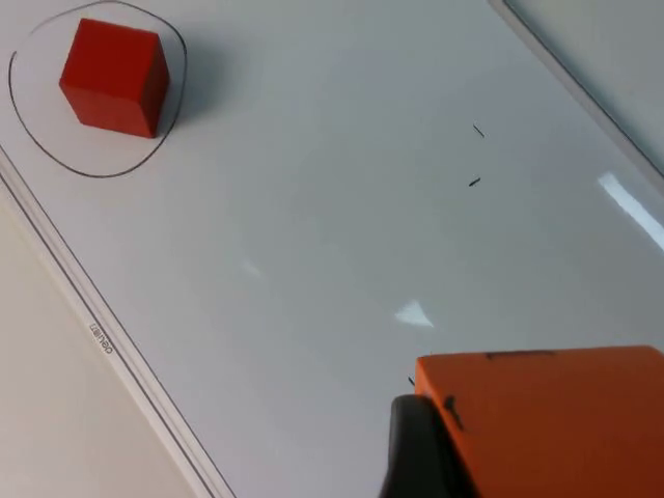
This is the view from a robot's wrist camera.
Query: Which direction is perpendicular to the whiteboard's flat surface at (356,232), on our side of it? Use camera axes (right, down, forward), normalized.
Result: (0.09, -0.33, -0.94)
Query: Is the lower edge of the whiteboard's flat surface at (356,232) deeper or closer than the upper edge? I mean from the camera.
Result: Closer
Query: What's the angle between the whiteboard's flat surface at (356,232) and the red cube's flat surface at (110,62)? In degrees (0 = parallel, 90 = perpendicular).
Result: 4 deg
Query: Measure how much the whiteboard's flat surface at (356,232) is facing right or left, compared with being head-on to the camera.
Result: Right by 8 deg
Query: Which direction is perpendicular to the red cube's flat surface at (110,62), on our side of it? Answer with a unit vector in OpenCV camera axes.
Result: (0.10, -0.26, -0.96)
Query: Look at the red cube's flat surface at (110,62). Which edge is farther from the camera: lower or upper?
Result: Upper
